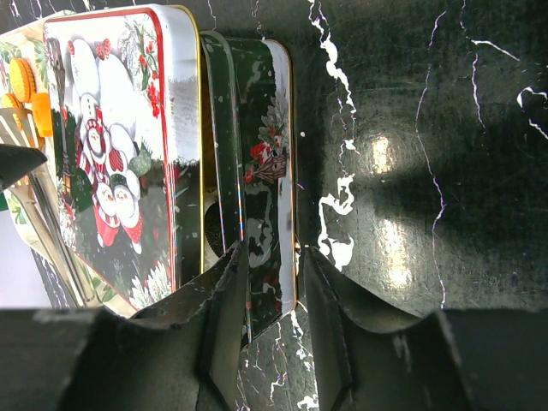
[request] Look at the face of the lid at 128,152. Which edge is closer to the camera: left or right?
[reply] the right edge
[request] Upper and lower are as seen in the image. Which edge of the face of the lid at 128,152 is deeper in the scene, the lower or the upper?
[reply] the lower edge
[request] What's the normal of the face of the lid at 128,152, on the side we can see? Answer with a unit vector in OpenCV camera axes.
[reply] [-0.68, 0.21, -0.70]
